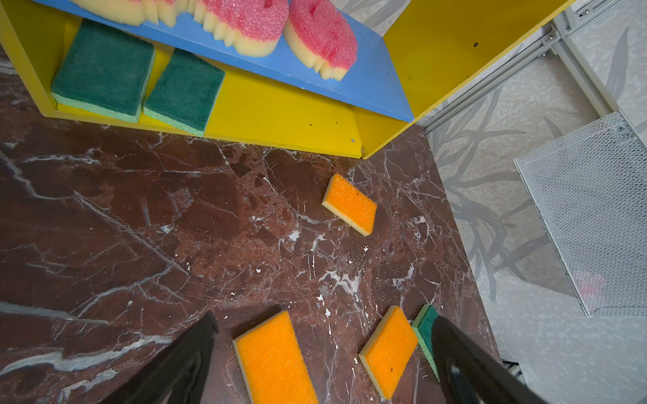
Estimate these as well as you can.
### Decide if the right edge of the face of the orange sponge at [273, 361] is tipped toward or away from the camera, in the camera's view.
Away from the camera

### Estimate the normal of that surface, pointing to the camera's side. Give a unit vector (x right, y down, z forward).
x=0.54, y=-0.35, z=-0.77

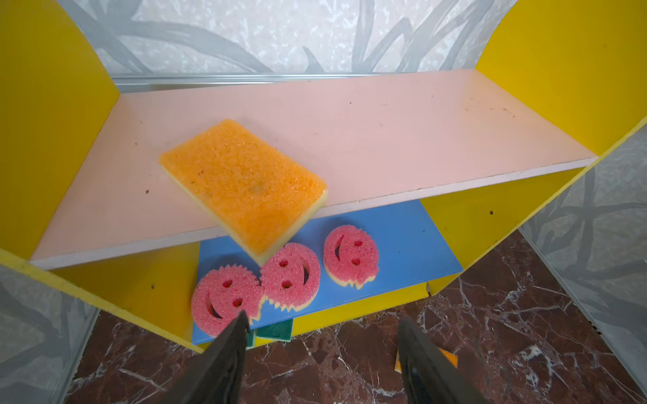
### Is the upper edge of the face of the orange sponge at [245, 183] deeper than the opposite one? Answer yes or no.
Yes

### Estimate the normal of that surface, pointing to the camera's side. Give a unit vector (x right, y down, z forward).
x=0.06, y=-0.60, z=-0.79

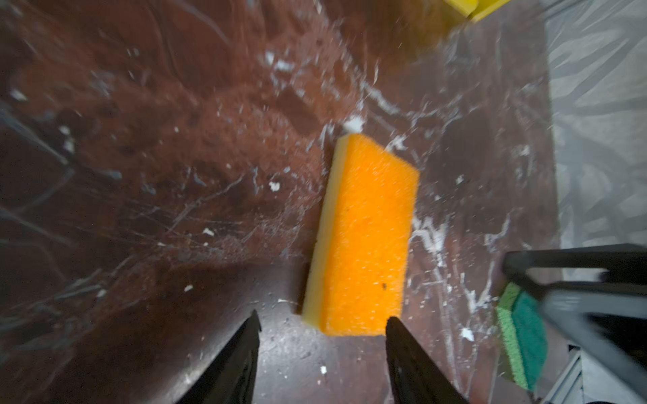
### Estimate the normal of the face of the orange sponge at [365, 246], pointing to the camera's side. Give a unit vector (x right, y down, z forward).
x=0.57, y=-0.06, z=-0.82

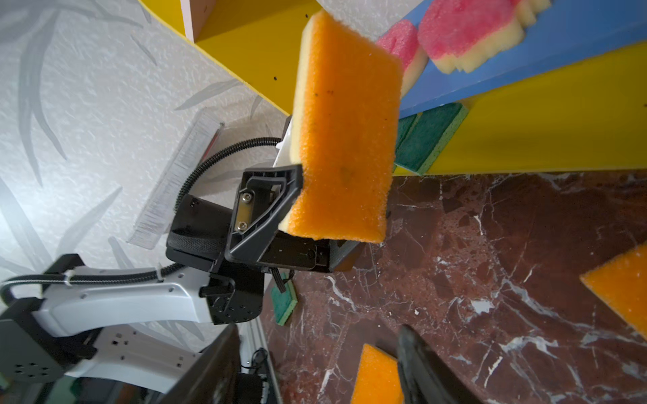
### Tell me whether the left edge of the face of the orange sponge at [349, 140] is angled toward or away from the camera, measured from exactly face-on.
Toward the camera

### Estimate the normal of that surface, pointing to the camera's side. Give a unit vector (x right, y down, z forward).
x=0.48, y=0.01, z=-0.88

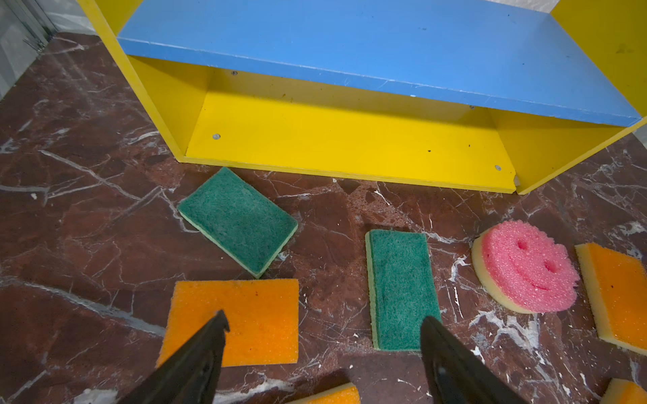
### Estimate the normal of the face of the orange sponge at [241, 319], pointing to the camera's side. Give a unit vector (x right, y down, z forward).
x=0.15, y=-0.47, z=-0.87

